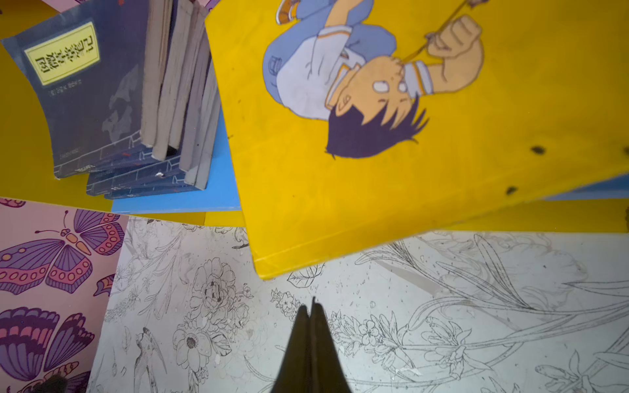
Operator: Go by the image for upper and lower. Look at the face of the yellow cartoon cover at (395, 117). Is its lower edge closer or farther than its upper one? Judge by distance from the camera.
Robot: closer
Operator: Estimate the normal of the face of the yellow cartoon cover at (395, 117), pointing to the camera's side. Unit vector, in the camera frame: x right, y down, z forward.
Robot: [-0.42, -0.11, -0.90]
